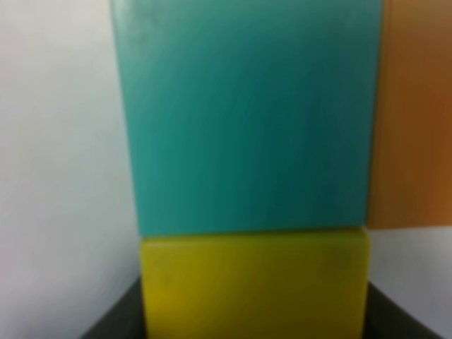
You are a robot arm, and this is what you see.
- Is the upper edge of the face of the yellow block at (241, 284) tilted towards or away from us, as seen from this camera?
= towards
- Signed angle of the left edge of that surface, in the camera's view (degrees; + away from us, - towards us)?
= -5
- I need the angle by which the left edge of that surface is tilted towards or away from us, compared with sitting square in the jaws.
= towards by 2 degrees
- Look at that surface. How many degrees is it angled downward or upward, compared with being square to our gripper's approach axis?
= 0 degrees
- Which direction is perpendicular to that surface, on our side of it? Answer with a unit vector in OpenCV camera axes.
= [0.04, 0.38, -0.93]
